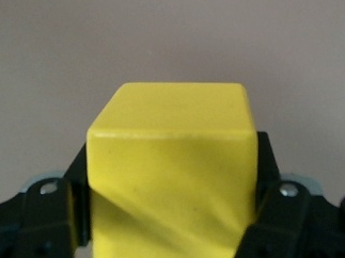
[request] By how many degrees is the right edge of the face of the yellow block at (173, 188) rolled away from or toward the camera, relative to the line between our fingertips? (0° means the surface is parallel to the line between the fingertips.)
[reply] 2° toward the camera.
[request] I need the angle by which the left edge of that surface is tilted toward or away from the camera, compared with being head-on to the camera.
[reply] 6° away from the camera.
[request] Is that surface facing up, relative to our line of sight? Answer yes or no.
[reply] No.
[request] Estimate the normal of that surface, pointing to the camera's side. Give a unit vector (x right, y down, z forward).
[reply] (-0.10, 0.35, -0.93)
